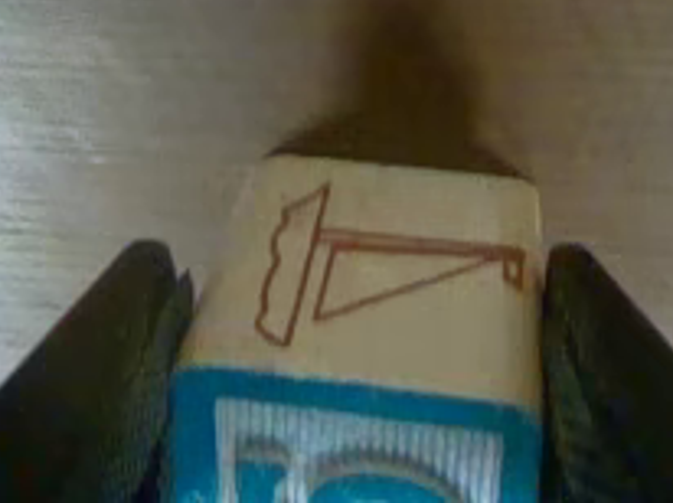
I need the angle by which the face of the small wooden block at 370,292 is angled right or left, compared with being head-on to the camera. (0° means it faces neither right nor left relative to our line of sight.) 2° right
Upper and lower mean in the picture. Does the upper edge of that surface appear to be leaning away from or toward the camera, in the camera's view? Away from the camera
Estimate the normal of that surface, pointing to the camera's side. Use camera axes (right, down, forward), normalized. x=0.00, y=-0.72, z=-0.69
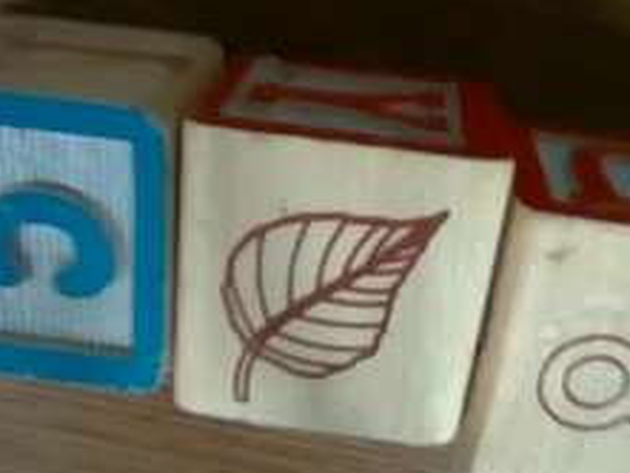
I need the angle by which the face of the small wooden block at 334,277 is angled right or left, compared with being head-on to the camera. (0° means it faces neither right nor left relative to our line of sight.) 6° left
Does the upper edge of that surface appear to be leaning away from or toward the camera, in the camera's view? Toward the camera
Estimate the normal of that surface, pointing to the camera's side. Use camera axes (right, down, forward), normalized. x=-0.11, y=0.32, z=-0.94
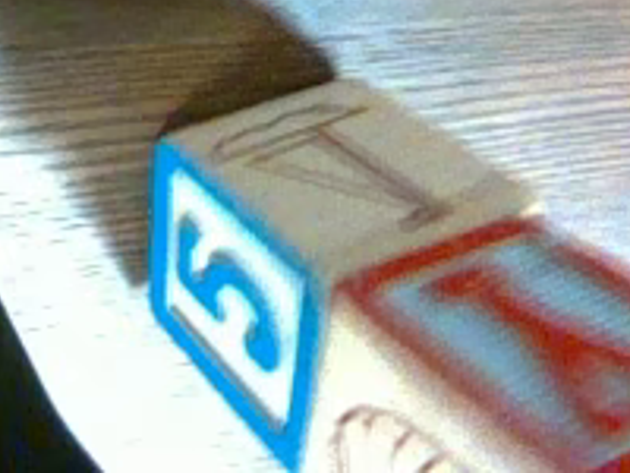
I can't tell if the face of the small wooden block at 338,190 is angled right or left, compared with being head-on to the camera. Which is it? Right
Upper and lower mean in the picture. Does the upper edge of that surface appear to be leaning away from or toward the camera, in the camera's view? Away from the camera
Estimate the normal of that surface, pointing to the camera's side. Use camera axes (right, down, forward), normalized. x=0.10, y=-0.77, z=-0.63
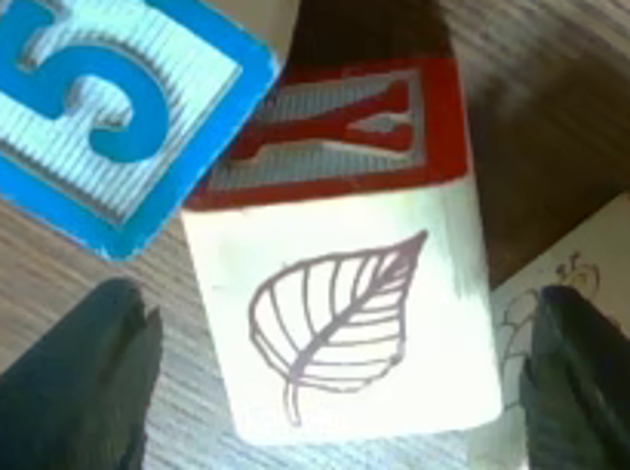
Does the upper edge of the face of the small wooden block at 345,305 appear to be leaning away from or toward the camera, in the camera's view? Toward the camera
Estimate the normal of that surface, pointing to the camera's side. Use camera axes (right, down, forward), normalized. x=-0.04, y=0.57, z=-0.82
